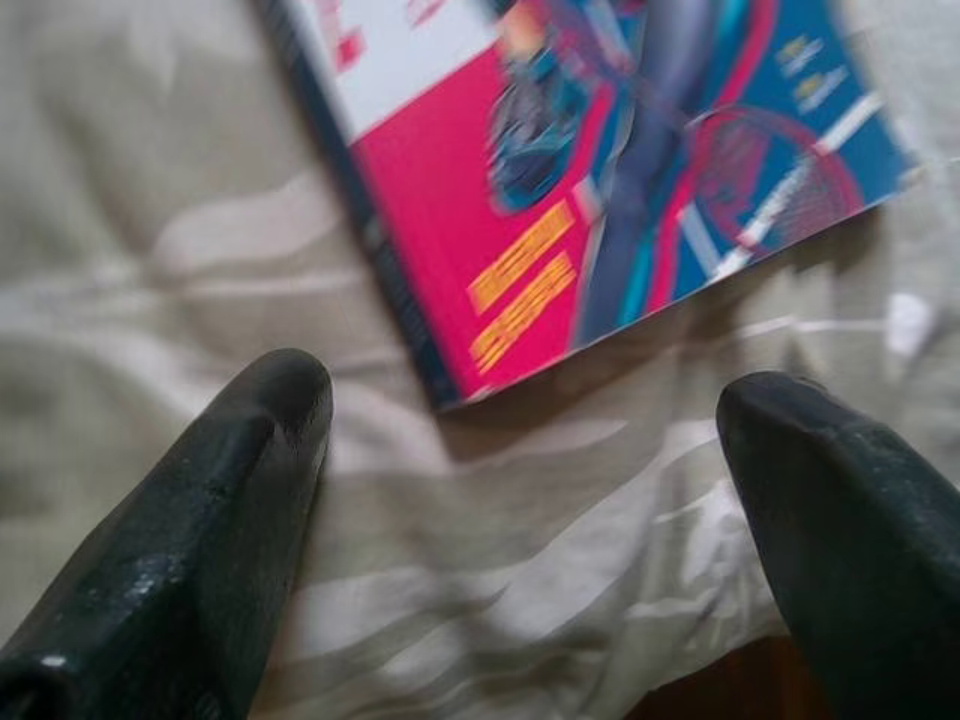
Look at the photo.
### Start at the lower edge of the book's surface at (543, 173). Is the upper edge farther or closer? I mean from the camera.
farther

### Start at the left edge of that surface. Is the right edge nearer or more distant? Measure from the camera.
more distant

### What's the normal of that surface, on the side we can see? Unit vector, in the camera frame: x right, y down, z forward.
x=0.41, y=-0.10, z=-0.91

